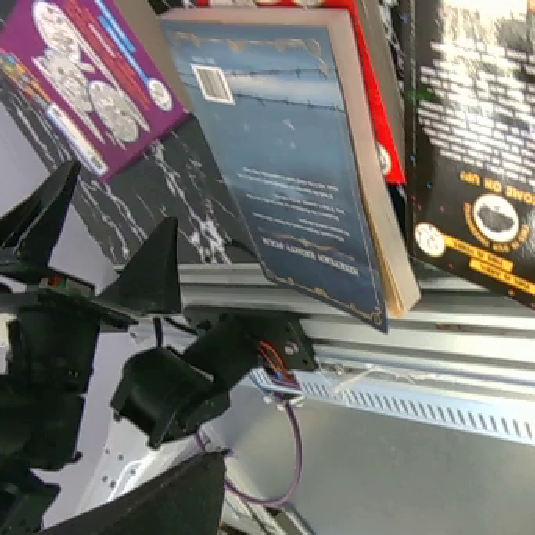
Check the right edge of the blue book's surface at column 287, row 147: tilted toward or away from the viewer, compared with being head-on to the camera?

Toward the viewer.

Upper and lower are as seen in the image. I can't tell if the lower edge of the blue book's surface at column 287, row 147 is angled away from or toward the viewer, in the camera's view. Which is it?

Away from the viewer.

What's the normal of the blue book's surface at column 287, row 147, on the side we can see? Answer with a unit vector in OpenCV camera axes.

[-0.67, 0.58, -0.47]

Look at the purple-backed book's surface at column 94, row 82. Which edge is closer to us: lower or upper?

The upper edge.

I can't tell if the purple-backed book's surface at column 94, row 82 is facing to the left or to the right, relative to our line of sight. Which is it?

To the left.

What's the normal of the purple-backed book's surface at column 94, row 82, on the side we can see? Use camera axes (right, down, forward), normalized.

[-0.61, 0.61, -0.51]

